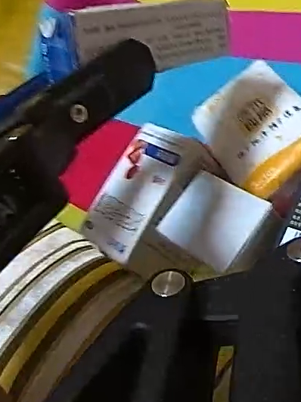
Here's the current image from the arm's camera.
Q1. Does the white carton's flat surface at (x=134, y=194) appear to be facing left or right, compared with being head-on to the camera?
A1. Left.

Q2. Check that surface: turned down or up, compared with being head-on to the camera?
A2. Up.

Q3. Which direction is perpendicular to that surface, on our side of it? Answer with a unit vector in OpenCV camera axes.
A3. [-0.59, -0.47, -0.66]

